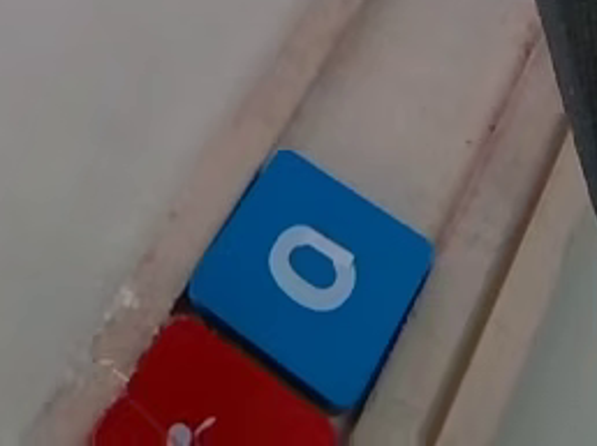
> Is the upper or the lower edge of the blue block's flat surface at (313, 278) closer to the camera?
lower
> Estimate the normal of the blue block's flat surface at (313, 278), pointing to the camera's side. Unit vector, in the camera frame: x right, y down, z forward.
(0.14, -0.31, -0.94)
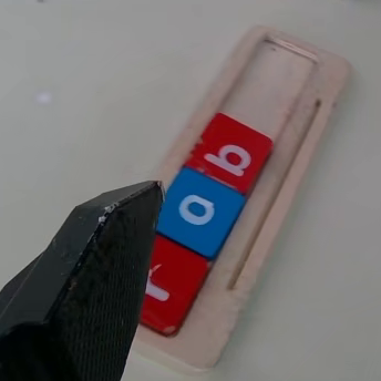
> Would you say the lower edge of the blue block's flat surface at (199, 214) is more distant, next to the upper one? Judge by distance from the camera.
no
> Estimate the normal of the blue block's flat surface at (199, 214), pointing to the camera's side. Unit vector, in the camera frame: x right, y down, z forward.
(-0.01, -0.40, -0.92)
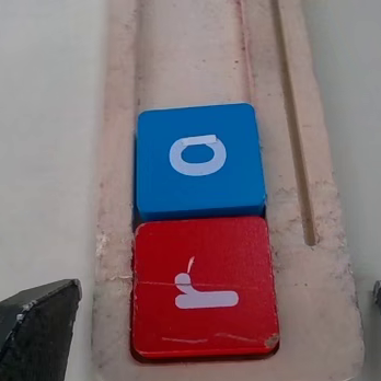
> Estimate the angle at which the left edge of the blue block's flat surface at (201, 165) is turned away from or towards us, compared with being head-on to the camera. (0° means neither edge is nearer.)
away by 4°
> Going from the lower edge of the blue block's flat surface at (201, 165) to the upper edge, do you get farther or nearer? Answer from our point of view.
farther
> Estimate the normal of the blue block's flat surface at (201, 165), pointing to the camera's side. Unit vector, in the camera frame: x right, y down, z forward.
(-0.08, -0.51, -0.85)
